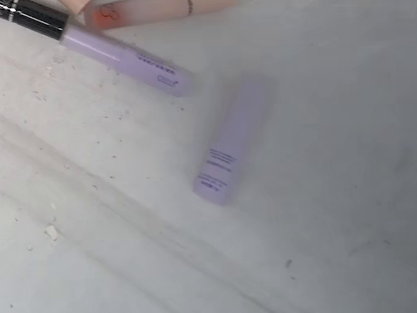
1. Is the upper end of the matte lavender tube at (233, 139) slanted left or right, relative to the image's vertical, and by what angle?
right by 23 deg
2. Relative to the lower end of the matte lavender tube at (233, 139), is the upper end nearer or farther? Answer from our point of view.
farther
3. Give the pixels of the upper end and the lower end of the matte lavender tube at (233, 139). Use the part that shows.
(259, 76) and (207, 200)
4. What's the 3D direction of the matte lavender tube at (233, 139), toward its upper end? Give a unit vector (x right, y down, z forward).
[0.40, -0.90, 0.19]
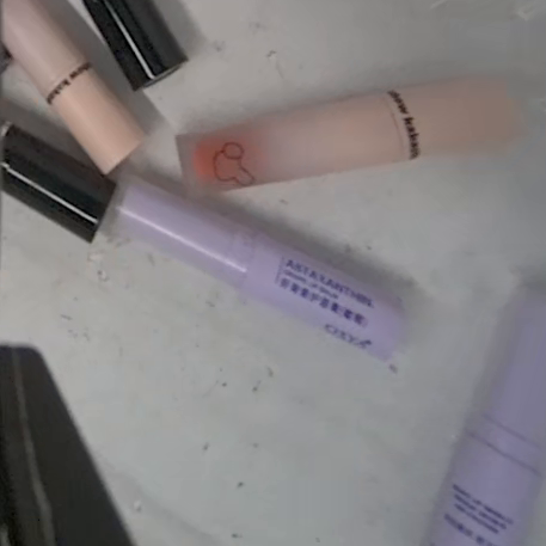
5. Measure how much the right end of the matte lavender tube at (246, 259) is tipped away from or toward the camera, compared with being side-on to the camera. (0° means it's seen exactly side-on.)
away by 3 deg
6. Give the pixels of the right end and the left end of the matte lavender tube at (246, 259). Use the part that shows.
(400, 337) and (114, 194)
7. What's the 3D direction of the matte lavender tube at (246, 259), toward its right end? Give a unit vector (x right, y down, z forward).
[0.92, 0.38, 0.08]
